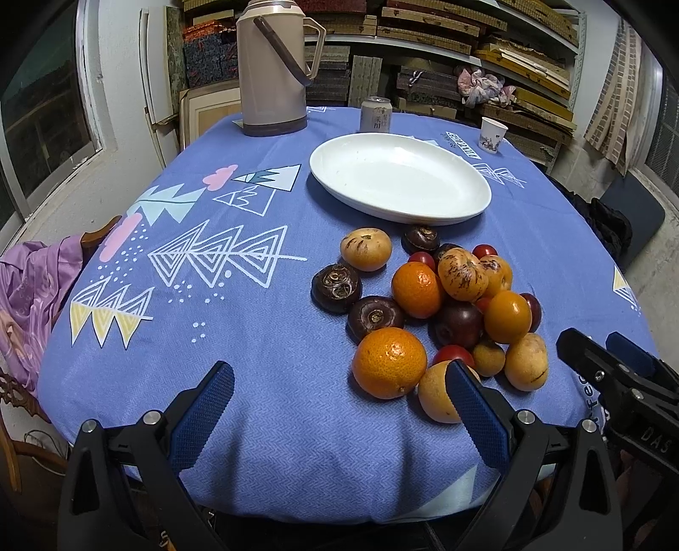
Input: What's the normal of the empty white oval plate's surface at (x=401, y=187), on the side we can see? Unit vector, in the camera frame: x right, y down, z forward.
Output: (0.03, -0.65, -0.76)
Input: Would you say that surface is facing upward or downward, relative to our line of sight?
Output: upward
